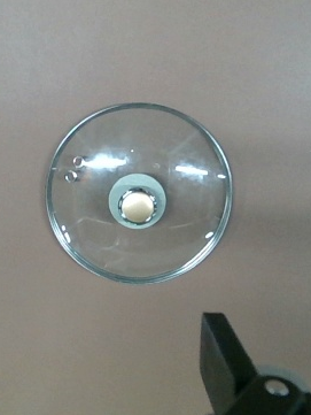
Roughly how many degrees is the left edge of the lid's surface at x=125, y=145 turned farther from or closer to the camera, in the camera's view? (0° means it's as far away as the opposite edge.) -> 0 degrees.
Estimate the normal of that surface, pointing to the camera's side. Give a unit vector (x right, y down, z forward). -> x=0.07, y=0.25, z=-0.97
